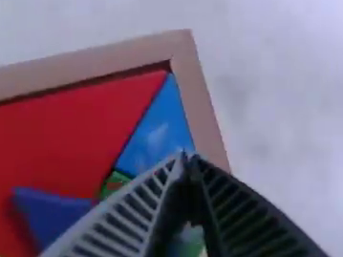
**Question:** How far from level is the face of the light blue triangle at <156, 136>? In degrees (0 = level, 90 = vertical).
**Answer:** 2°.

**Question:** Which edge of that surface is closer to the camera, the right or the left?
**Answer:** Left.

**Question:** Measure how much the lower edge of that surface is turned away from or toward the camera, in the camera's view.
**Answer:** Toward by 5°.

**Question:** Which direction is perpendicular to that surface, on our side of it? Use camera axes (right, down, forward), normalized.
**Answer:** x=0.19, y=-0.11, z=-0.98

